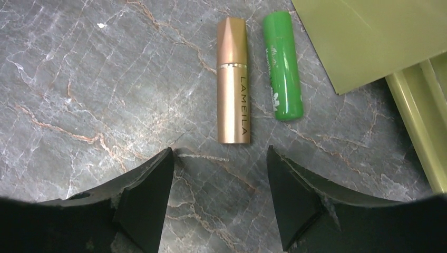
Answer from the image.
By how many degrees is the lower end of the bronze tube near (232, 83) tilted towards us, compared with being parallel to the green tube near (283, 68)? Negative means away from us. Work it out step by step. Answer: Ends: lower (235, 143); upper (228, 17)
Axis, upper to lower (right, down, forward): (0.05, 1.00, -0.07)
Other ends: lower (289, 120); upper (275, 11)
Other axis, upper to lower: (0.10, 0.99, -0.07)
Result: 0
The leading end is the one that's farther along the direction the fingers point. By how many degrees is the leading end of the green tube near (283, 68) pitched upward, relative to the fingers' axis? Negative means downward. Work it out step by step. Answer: Ends: upper (275, 11); lower (289, 120)
Axis, lower to upper (right, down, forward): (-0.10, -0.99, 0.07)
Fingers: (0.00, -0.77, 0.63)
Result: 35
